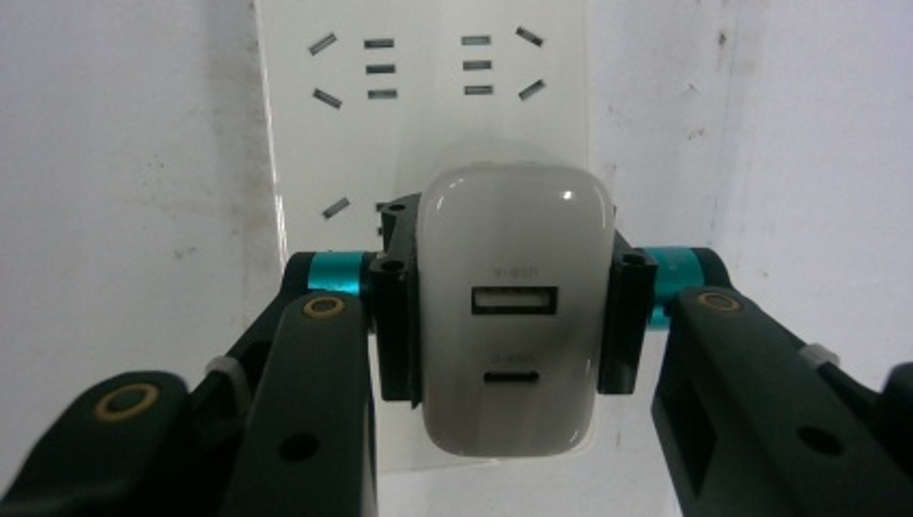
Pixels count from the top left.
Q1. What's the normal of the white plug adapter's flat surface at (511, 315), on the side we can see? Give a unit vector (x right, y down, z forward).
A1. [-0.02, 0.28, -0.96]

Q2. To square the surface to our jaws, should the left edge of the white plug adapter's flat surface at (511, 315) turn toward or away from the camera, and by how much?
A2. Turn it 1 degree toward the camera

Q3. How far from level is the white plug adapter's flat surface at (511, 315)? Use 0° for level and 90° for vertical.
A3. 11 degrees

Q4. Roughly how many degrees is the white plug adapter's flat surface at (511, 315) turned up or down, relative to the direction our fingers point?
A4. 2 degrees up

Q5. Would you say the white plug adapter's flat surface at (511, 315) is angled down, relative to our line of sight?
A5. Yep

